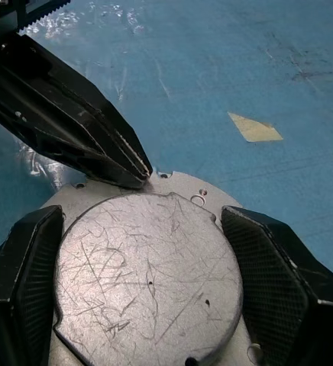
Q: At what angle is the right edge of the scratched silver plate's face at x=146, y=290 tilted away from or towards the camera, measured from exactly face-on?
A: Away by 7 degrees.
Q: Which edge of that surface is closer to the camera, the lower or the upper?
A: Lower.
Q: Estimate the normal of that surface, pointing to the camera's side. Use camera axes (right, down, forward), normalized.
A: (0.16, -0.65, -0.74)
